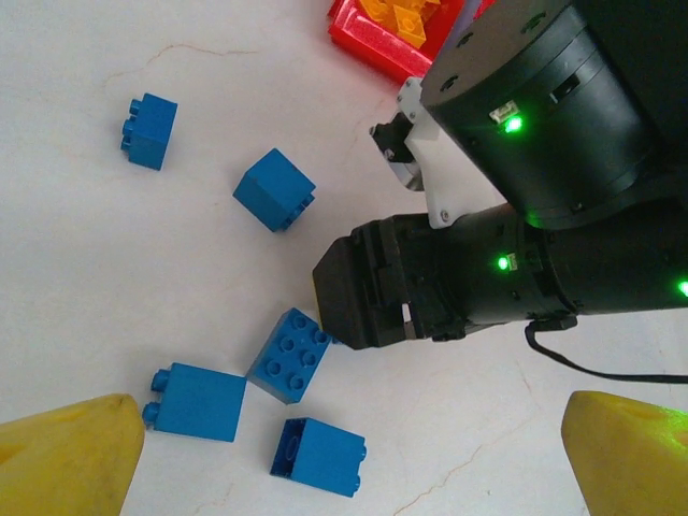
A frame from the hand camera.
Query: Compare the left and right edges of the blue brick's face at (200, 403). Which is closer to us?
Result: the left edge
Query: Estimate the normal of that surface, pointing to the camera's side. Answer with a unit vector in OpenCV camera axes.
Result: (0.49, -0.31, -0.81)
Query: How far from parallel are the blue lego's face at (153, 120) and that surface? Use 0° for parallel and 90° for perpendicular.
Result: 2 degrees
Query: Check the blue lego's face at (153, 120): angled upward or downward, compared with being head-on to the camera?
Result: upward
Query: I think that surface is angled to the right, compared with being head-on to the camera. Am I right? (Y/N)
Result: Y
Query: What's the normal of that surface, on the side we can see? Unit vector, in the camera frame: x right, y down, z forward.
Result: (0.46, -0.34, -0.82)
